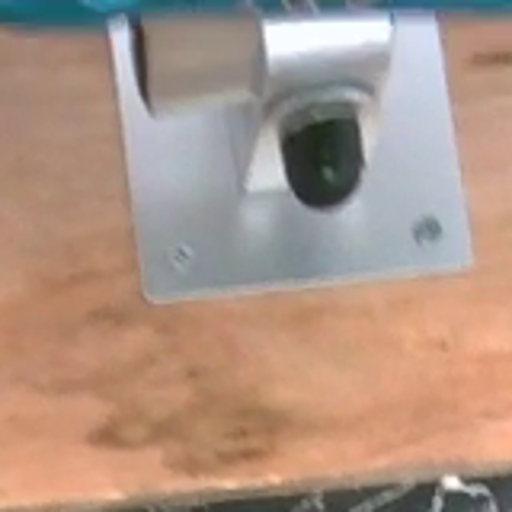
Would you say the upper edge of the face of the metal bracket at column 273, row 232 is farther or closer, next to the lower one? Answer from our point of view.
farther
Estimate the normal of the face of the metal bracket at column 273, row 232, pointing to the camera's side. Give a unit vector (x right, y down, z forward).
[0.11, -0.40, -0.91]
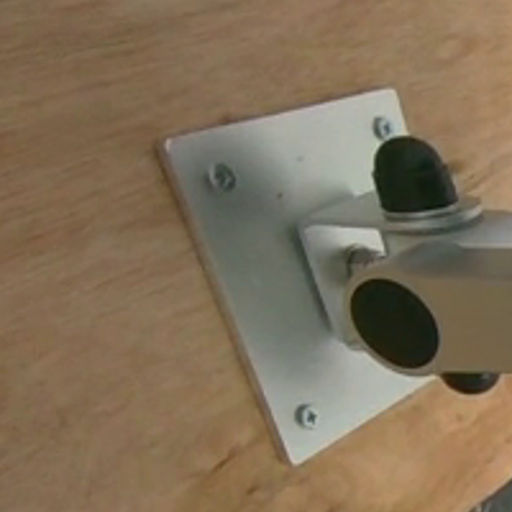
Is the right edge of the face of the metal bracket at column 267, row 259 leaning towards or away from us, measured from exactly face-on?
away
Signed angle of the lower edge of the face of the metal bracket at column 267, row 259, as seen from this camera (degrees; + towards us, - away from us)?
4
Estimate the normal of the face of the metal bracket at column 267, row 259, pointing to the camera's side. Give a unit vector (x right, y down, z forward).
[0.75, -0.05, -0.66]
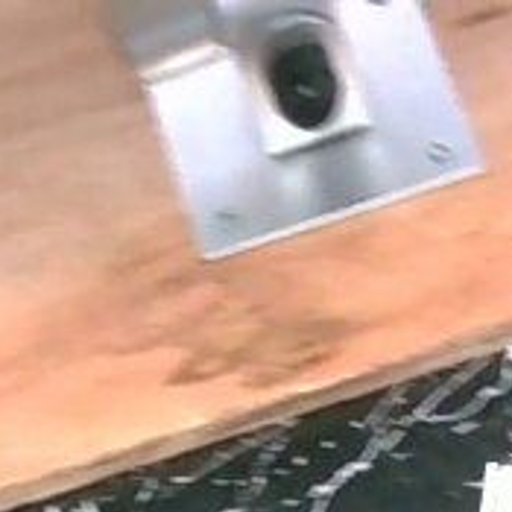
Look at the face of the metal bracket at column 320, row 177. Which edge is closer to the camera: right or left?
right
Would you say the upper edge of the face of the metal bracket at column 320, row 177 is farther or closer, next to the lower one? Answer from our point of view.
farther
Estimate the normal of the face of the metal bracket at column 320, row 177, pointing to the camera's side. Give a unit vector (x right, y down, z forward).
[-0.27, -0.60, -0.76]
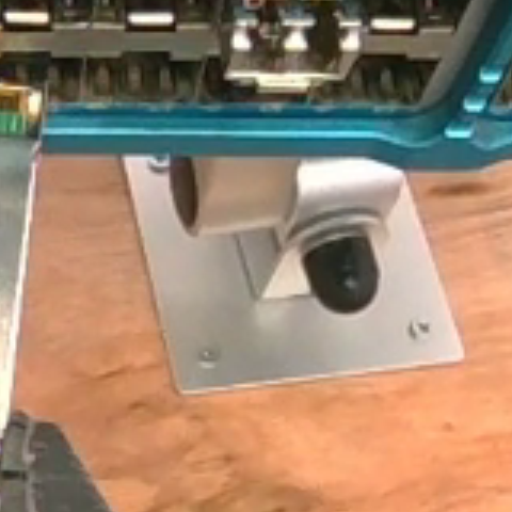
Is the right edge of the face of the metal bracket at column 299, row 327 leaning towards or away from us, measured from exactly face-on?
away
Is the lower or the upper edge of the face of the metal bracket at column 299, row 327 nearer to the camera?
lower
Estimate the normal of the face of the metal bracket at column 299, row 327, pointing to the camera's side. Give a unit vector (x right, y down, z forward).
[0.23, -0.47, -0.85]
